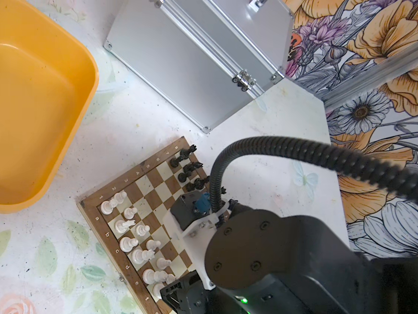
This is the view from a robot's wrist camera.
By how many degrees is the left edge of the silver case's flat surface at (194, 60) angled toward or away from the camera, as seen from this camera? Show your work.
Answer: Normal (right, down, forward): [-0.19, 0.72, -0.66]
Result: Away by 14°.
